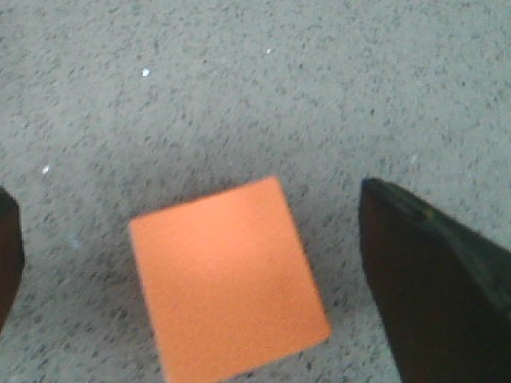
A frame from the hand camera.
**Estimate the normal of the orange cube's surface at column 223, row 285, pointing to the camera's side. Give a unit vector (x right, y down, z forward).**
(0.14, -0.29, -0.95)

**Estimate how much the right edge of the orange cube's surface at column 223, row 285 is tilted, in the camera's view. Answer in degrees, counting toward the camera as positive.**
-5

